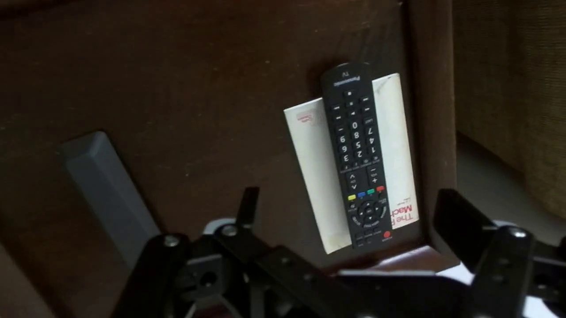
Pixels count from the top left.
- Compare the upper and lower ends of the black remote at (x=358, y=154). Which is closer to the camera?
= The upper end.
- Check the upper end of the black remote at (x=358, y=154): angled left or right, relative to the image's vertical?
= Left.
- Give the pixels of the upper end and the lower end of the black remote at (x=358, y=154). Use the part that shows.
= (x=341, y=64) and (x=375, y=246)
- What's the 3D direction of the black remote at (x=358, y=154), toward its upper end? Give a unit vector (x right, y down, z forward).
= (-0.26, -0.89, -0.38)
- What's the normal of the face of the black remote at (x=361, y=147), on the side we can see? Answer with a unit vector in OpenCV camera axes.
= (0.13, 0.36, -0.92)
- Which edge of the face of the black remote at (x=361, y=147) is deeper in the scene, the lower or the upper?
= The lower edge.
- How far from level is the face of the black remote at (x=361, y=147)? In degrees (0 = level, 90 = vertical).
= 1°.
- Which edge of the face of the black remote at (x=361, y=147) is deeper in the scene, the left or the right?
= The right edge.
